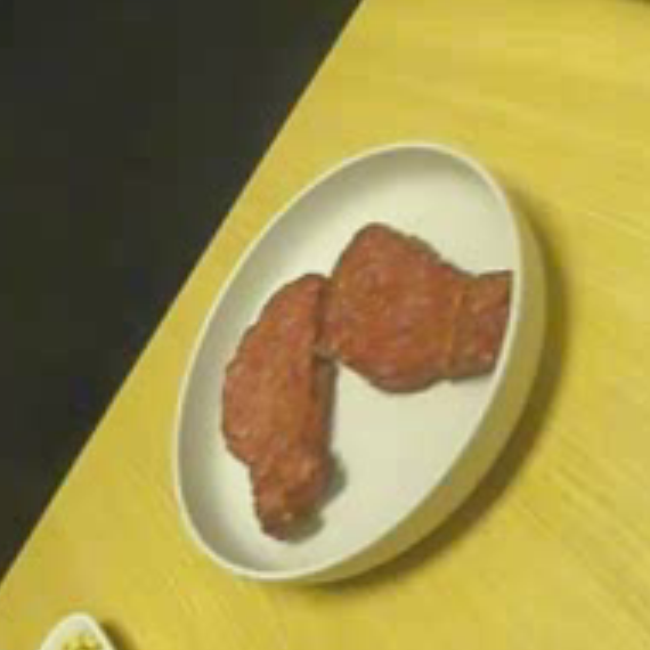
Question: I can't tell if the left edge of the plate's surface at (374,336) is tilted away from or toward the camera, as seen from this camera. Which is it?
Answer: away

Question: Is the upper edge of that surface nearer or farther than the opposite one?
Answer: farther

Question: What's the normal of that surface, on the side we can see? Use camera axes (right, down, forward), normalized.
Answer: (-0.72, -0.39, -0.57)

